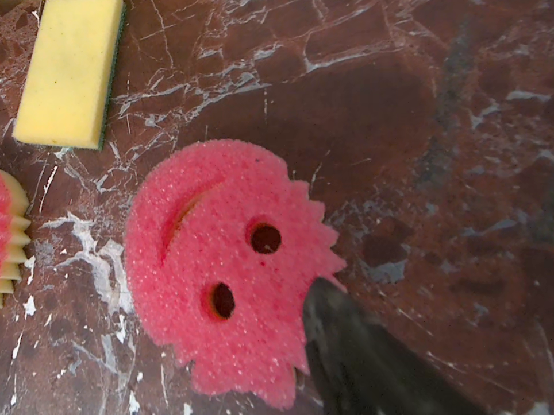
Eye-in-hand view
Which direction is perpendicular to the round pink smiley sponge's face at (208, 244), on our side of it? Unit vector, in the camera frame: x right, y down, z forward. (-0.07, -0.14, -0.99)
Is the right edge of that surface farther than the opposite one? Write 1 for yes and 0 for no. 0
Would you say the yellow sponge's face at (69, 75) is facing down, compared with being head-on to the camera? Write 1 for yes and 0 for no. 0
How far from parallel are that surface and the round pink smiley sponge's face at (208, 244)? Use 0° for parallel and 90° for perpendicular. 1 degree.
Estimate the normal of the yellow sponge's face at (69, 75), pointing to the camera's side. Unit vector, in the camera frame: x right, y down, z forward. (-0.07, -0.13, -0.99)
